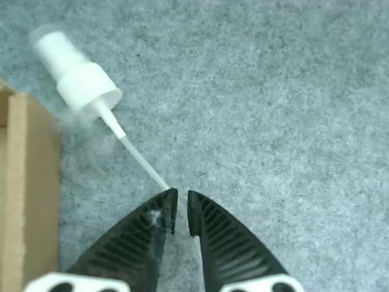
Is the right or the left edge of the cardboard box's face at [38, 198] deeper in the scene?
right
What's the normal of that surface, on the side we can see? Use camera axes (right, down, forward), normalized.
(0.98, -0.04, 0.19)
